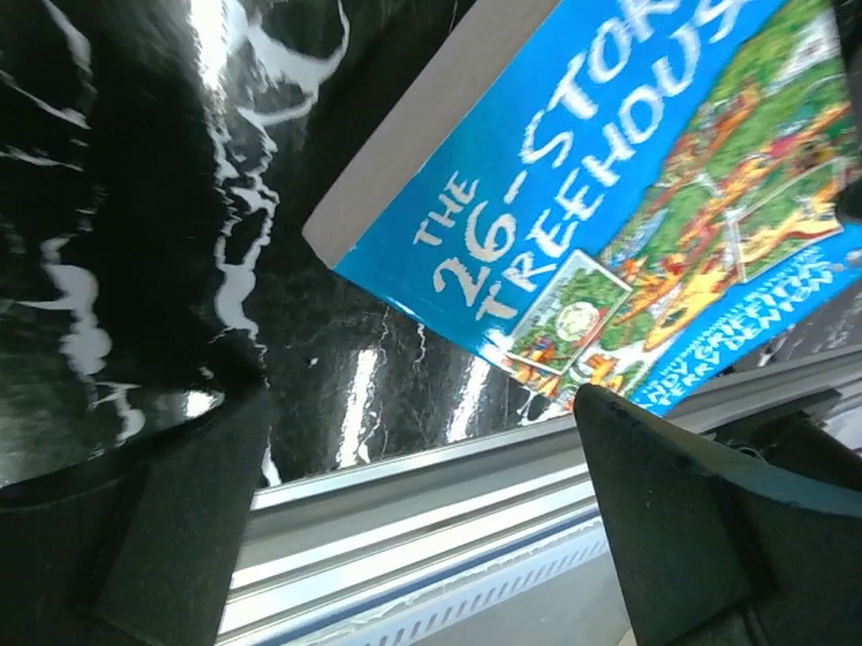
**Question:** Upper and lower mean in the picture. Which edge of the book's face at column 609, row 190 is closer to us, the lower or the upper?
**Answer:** upper

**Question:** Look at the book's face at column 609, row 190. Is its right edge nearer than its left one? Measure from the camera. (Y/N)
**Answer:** N

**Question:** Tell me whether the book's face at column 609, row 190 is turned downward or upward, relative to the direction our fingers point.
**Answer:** up

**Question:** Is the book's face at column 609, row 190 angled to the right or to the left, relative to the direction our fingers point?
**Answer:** right

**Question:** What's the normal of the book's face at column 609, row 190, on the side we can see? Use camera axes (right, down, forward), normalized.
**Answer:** (0.42, 0.59, -0.69)

